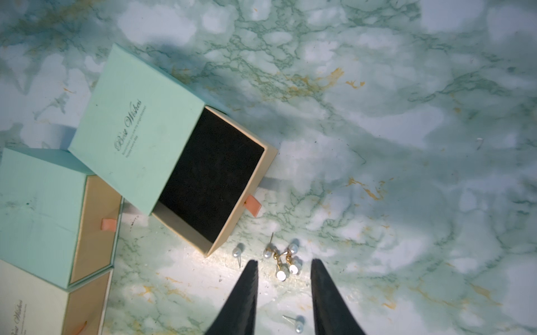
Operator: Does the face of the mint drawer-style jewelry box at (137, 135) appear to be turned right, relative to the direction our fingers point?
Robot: no
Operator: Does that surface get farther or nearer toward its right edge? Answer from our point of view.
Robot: nearer
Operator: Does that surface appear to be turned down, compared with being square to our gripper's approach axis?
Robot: no
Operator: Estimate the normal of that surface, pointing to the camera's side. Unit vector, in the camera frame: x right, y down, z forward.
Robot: [-0.22, 0.02, -0.98]
